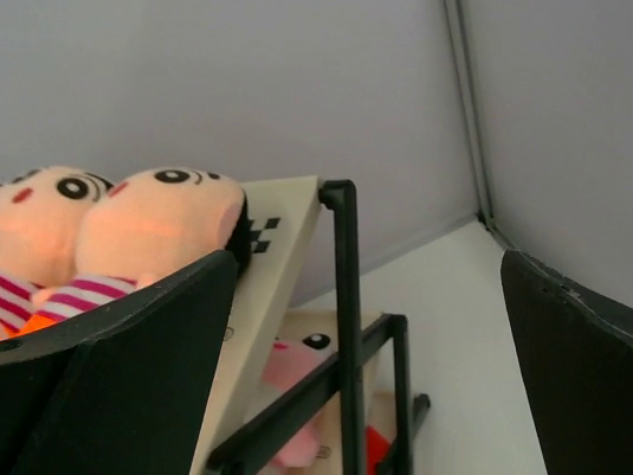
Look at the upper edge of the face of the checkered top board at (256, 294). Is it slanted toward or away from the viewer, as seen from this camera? Away.
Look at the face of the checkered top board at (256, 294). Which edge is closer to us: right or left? Right.
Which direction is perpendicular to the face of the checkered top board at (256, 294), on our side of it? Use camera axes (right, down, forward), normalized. [-0.29, -0.68, -0.67]
